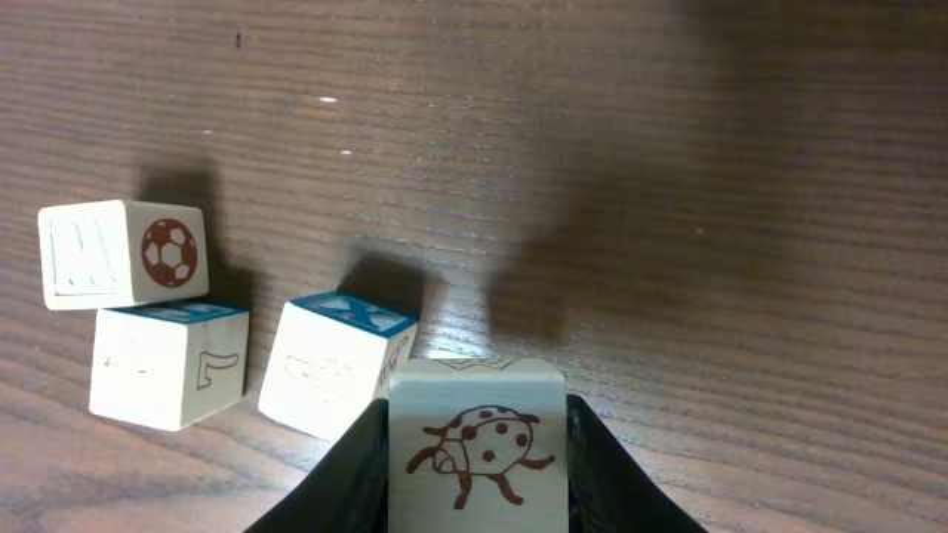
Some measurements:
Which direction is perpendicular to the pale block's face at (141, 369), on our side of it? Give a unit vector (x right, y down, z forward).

[-0.16, 0.06, -0.99]

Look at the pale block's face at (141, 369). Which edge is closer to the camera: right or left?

Right

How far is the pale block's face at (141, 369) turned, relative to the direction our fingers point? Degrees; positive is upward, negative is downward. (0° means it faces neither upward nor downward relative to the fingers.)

21

